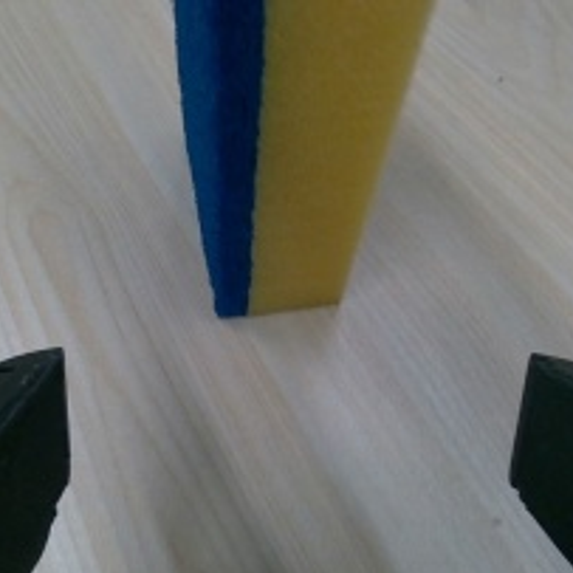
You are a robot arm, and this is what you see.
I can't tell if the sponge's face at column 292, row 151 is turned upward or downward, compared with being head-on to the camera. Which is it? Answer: downward
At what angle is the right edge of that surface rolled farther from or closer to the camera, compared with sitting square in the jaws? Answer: 8 degrees farther from the camera
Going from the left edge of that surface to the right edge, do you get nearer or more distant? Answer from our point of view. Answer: more distant
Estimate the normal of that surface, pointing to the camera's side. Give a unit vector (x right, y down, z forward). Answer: x=0.19, y=0.85, z=-0.50
